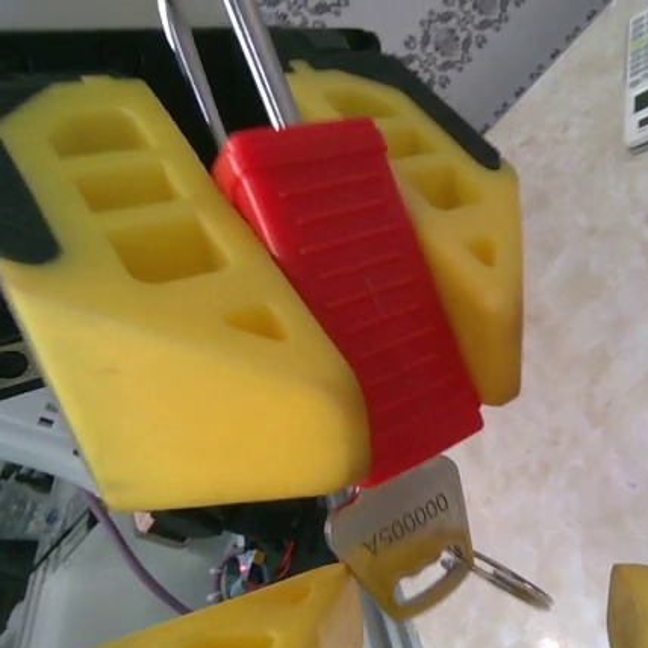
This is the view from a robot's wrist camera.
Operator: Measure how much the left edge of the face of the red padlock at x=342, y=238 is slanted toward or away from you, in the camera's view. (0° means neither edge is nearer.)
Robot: Toward by 17°
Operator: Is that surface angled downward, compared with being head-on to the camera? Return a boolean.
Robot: False
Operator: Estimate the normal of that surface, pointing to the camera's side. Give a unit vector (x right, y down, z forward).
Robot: x=0.23, y=-0.25, z=-0.94
